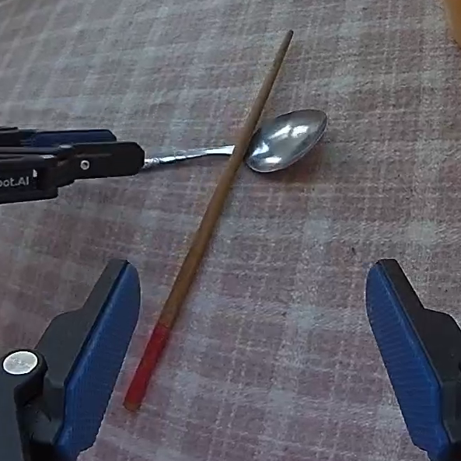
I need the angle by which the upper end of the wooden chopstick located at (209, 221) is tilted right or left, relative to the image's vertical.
Right by 23°
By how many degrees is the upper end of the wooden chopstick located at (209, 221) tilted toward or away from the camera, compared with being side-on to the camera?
Away by 8°
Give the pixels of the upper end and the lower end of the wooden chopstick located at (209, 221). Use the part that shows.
(291, 30) and (128, 410)
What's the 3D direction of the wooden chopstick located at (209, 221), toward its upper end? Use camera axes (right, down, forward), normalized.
[0.38, -0.92, 0.12]
